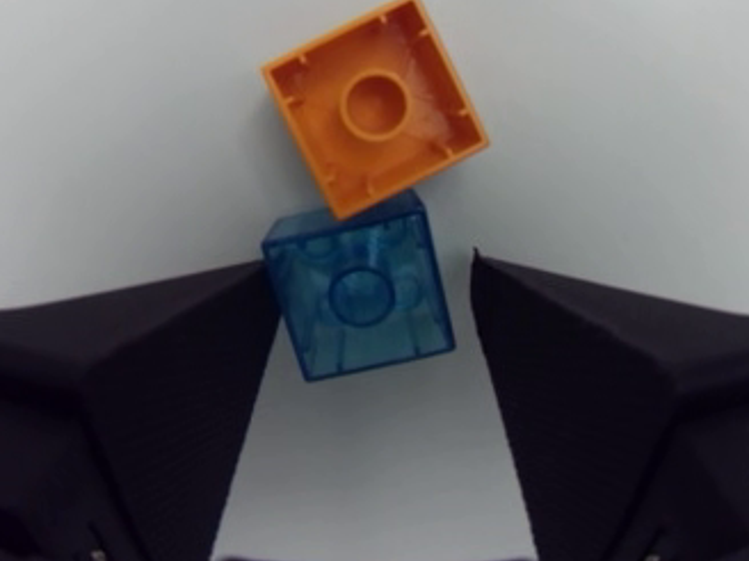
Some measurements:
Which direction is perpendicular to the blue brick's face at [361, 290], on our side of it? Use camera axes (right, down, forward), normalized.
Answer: (-0.02, 0.37, -0.93)
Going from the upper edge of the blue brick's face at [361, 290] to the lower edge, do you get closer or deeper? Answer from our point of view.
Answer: Deeper
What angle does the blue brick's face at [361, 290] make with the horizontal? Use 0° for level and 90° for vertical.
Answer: 3°
